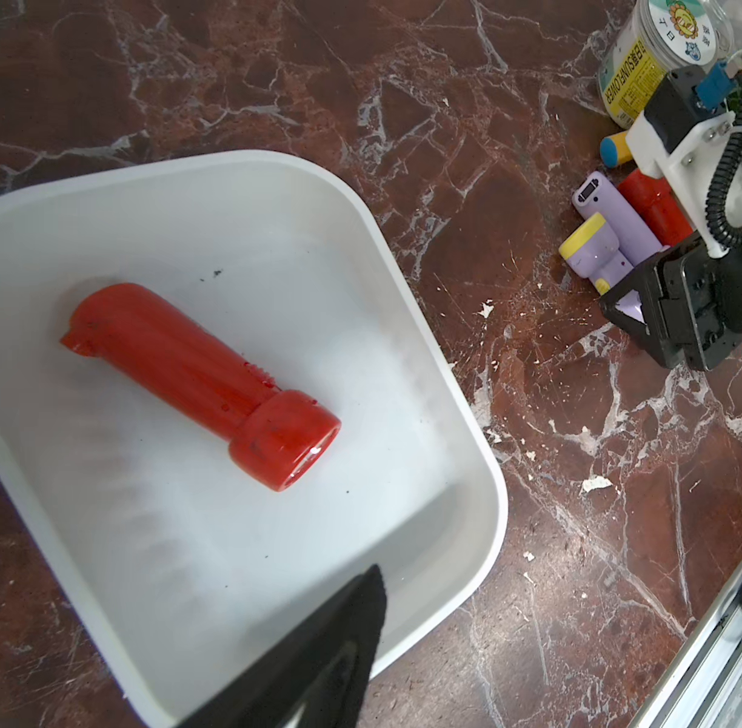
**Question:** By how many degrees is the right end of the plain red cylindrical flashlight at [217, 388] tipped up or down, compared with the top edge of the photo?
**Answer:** 35° down

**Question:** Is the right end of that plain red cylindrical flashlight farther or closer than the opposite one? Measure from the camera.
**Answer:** Closer

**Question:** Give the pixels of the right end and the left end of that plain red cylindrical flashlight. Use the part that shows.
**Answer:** [317, 458] and [86, 297]

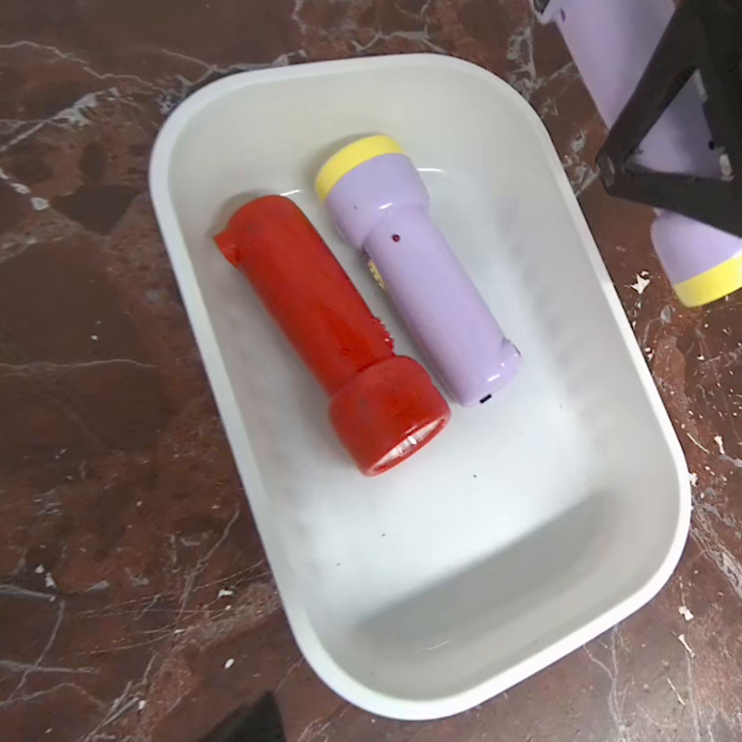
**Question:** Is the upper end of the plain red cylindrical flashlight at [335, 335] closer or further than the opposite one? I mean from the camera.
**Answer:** Further

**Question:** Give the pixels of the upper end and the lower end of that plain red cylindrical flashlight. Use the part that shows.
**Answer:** [249, 202] and [412, 454]

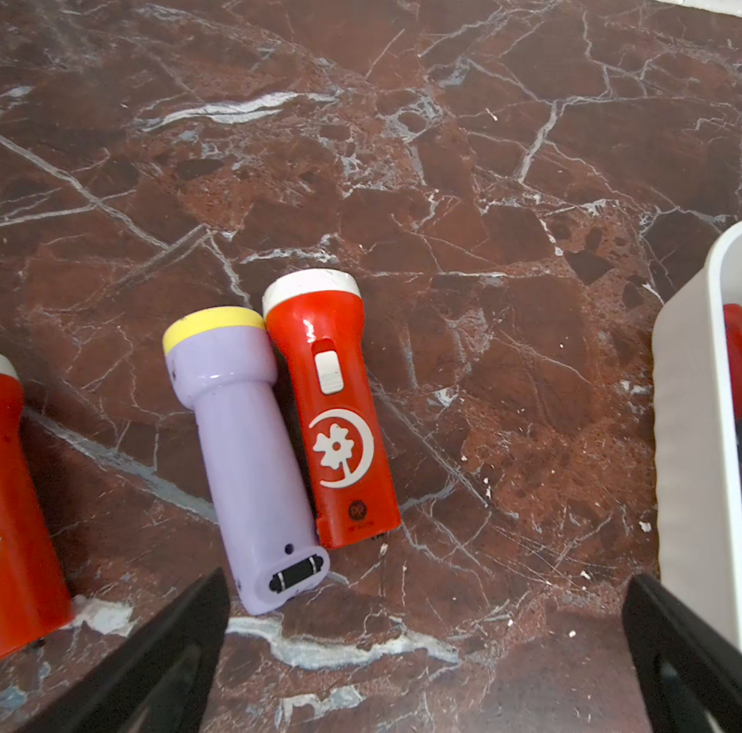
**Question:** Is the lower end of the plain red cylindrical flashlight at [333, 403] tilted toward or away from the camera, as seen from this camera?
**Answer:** Toward the camera

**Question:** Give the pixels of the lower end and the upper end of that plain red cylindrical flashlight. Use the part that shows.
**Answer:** [364, 539] and [302, 270]

